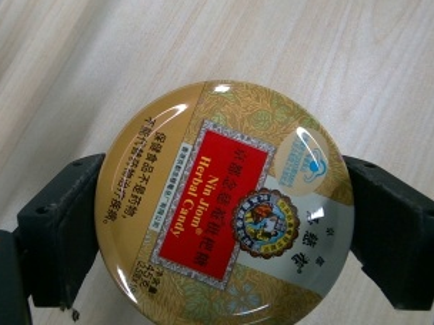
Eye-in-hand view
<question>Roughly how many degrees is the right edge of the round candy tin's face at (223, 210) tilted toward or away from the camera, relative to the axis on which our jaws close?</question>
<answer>0°</answer>
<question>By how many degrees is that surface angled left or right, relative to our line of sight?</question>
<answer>right by 5°</answer>
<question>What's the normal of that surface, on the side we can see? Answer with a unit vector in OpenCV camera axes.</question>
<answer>x=0.08, y=-0.03, z=-1.00</answer>
